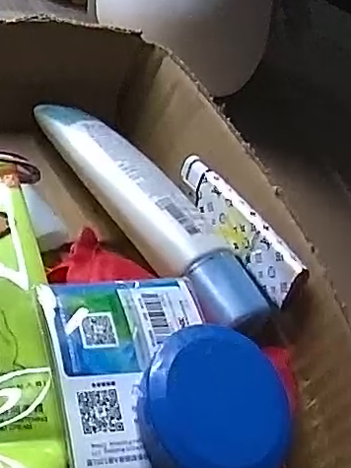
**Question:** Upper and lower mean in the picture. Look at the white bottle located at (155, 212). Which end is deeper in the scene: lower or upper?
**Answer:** The upper end

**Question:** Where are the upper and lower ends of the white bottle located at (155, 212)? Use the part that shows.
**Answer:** (40, 101) and (256, 336)

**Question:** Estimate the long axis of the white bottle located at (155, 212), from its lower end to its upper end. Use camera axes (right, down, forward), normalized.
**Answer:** [-0.63, -0.65, 0.42]

